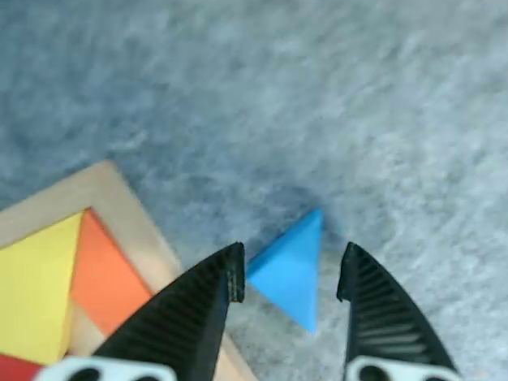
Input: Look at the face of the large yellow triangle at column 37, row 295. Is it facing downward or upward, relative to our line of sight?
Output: Down
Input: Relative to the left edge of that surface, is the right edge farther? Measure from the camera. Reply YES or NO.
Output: NO
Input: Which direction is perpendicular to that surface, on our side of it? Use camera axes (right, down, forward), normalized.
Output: [-0.07, 0.39, -0.92]
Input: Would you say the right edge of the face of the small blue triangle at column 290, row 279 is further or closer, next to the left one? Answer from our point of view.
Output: Further
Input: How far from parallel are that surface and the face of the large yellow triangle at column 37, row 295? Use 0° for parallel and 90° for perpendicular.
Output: 9 deg
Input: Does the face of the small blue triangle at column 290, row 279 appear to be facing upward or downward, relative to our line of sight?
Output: Down
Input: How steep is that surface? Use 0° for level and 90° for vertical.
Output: 10 deg
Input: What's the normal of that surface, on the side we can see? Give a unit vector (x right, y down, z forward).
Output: [0.07, 0.34, -0.94]
